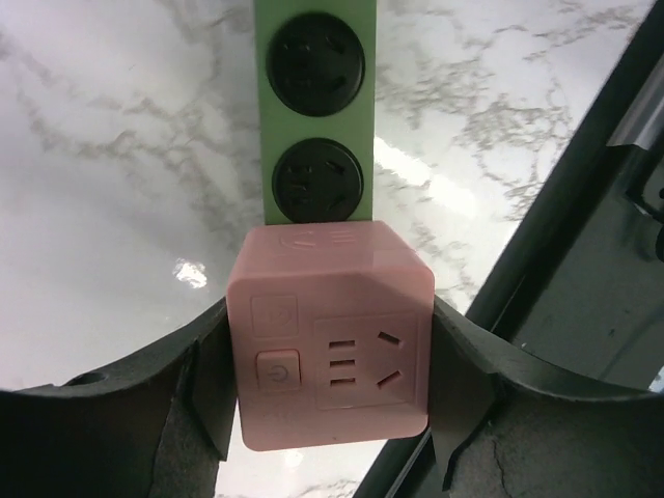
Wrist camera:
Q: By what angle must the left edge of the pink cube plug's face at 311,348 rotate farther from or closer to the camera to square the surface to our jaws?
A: turn it 8 degrees farther from the camera
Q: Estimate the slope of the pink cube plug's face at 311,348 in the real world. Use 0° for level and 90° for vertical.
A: 4 degrees
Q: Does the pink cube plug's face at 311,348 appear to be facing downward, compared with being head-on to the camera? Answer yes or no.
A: yes
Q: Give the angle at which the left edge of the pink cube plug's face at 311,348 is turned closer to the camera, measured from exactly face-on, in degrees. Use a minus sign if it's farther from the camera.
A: 5
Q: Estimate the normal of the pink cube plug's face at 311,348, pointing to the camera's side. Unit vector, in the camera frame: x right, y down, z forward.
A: x=0.12, y=0.21, z=-0.97
